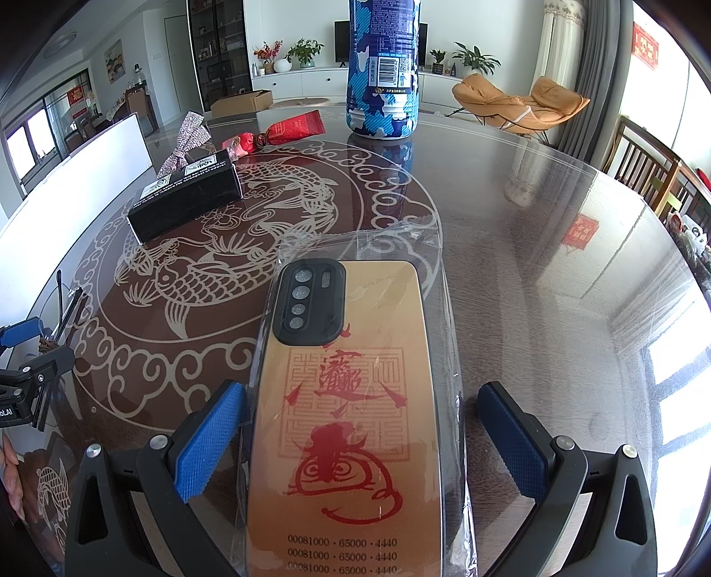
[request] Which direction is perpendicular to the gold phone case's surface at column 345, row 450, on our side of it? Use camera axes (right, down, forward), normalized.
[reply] x=-0.03, y=-0.70, z=-0.71
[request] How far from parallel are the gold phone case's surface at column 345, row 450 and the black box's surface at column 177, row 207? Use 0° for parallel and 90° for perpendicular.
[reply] 89°
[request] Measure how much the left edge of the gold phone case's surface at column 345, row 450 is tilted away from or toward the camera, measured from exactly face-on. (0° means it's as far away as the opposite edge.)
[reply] Away by 4°
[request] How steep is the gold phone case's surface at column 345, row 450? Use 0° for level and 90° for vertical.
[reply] 6°
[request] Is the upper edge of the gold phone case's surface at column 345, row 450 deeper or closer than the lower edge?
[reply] Deeper
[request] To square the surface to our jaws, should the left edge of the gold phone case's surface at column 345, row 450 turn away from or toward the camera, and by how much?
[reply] Turn it toward the camera by 2°
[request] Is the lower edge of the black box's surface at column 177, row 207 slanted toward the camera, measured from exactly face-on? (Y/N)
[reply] N
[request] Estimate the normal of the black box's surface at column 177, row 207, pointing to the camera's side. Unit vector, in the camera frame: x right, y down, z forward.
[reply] x=0.49, y=0.62, z=-0.62
